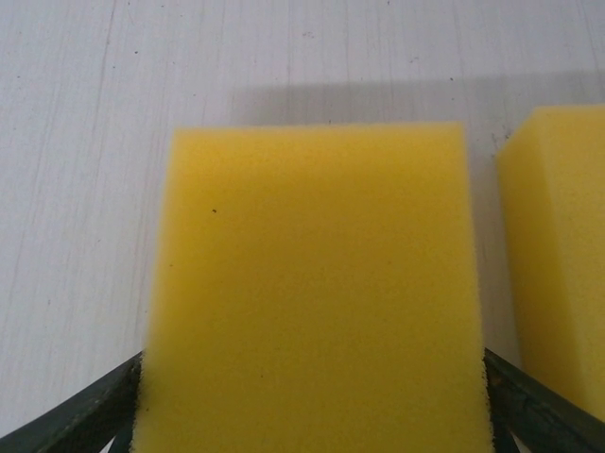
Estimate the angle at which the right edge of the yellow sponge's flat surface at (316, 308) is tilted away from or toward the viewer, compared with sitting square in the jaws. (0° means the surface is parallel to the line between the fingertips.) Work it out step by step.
Normal (right, down, forward): (-0.05, -0.25, -0.97)
Line between the fingertips: (1.00, -0.01, -0.03)
Result: toward the viewer by 1 degree
